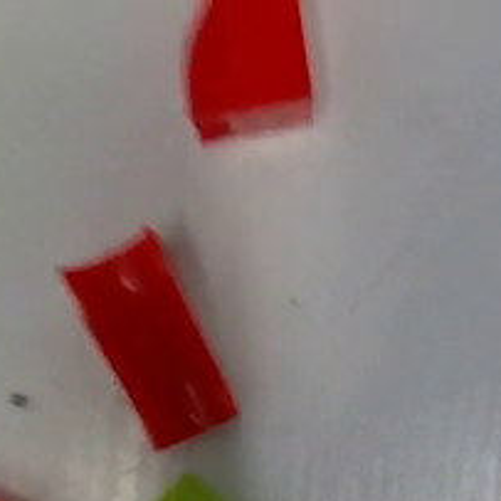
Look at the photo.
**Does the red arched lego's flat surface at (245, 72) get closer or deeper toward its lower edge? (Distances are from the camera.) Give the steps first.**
Normal (right, down, forward): x=-0.08, y=-0.12, z=-0.99
Result: Closer.

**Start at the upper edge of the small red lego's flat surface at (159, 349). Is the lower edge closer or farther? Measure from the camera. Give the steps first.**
Normal (right, down, forward): x=-0.06, y=0.24, z=-0.97
Result: Farther.

